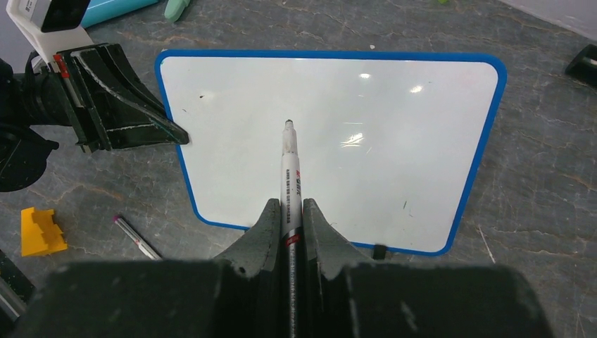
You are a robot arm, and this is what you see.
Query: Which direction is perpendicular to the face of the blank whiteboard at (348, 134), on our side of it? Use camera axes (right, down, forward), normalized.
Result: x=-0.26, y=0.50, z=-0.82
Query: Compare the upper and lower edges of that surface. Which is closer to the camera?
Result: Upper
